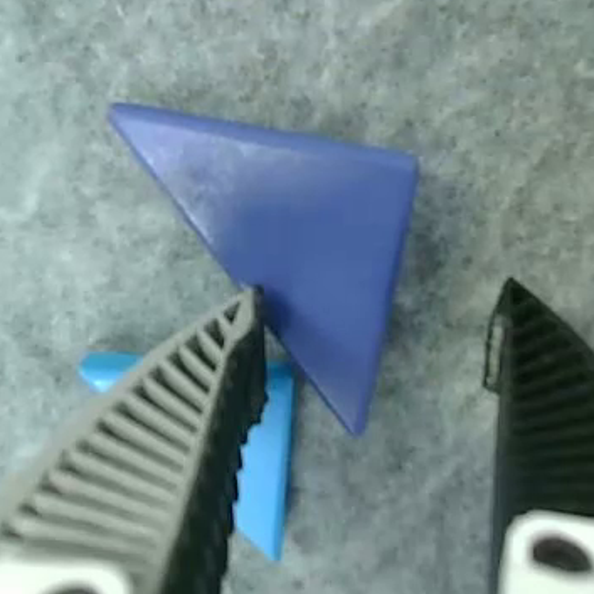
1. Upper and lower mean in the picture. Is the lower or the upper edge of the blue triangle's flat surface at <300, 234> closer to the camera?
the upper edge
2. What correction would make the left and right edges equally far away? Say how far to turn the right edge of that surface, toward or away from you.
turn it away from me by 4 degrees
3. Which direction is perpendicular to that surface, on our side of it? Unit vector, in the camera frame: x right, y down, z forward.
x=-0.08, y=0.30, z=-0.95
